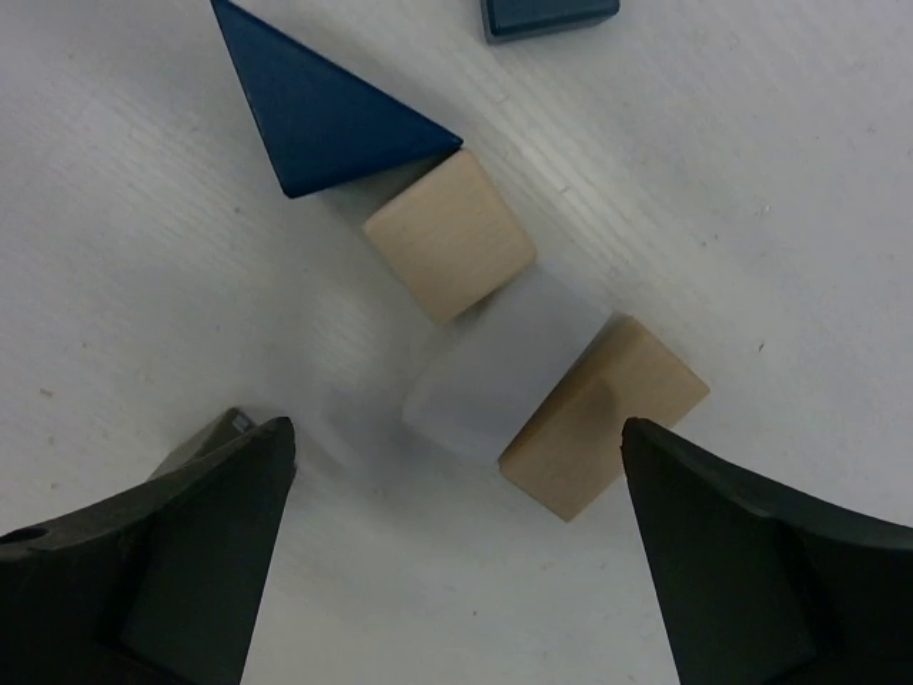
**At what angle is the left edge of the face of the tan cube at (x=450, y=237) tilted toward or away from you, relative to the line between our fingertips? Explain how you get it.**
Normal (right, down, forward): (0.08, 0.37, -0.93)
Line between the fingertips: (1.00, 0.00, -0.02)
Result: 6° toward me.

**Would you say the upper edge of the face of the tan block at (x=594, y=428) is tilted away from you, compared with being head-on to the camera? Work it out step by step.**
Normal (right, down, forward): (0.02, 0.40, -0.92)
Result: No.

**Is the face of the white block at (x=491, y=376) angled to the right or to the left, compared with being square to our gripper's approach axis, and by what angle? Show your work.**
Normal (right, down, forward): (-0.10, 0.26, -0.96)
Fingers: (0.01, -0.76, 0.65)
Result: 6° to the left.

